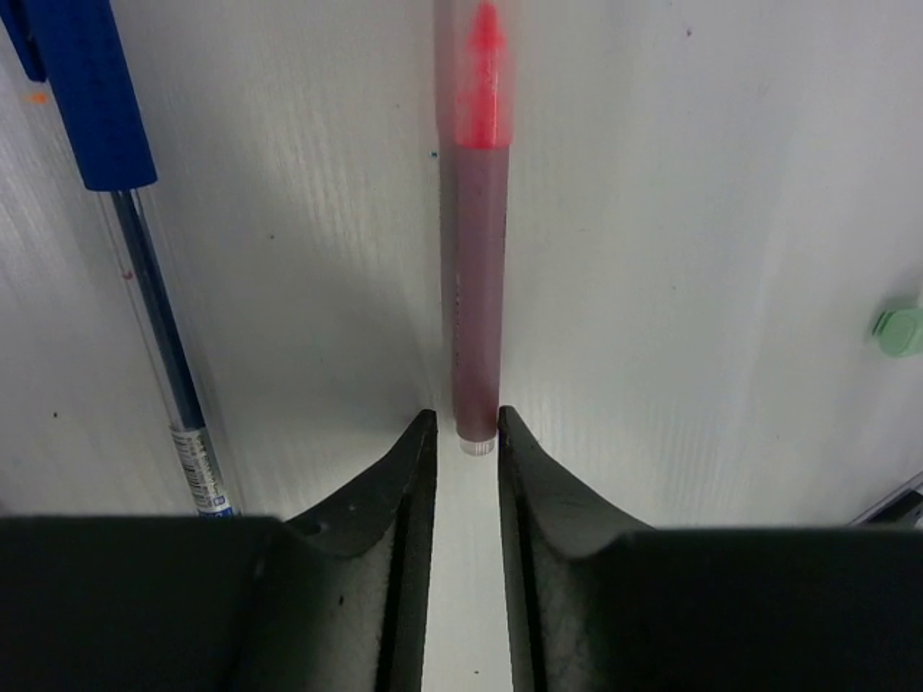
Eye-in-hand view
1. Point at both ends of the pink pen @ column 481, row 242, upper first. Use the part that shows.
column 489, row 0 and column 473, row 454
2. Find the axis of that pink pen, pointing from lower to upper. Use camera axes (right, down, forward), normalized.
x=0.02, y=-0.89, z=-0.45
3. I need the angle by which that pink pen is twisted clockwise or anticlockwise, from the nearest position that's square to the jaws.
2° clockwise
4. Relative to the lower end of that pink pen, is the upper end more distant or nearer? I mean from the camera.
nearer
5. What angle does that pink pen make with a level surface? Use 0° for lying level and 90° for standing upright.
2°
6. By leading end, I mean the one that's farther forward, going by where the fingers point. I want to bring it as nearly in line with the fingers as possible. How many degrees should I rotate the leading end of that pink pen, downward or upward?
turn it 67° down
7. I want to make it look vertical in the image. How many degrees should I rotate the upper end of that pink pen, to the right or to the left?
turn it 2° left
